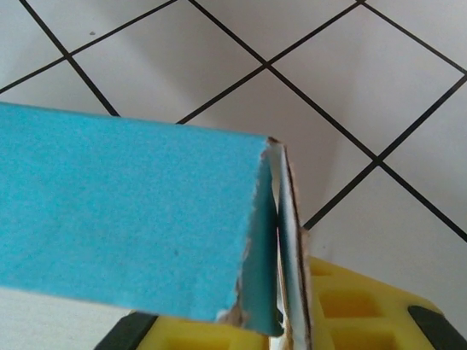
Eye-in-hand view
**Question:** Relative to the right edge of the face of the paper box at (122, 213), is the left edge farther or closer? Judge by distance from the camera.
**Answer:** Farther.

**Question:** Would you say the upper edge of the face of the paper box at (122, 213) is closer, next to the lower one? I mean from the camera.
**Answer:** No.

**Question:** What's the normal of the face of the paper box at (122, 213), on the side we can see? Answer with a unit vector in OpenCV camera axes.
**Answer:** [-0.17, -0.44, -0.88]

